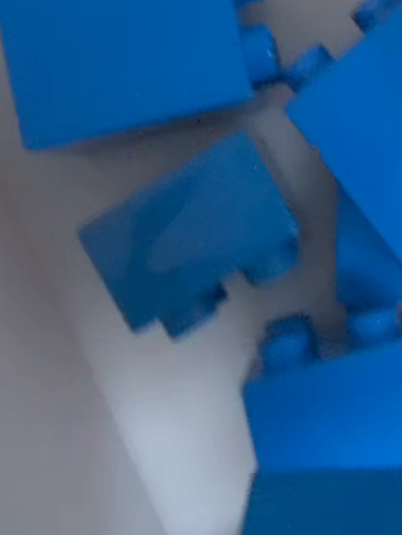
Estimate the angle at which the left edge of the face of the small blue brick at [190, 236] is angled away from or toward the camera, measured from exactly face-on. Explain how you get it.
Normal (right, down, forward): [-0.18, 0.15, -0.97]
Result: away by 11°
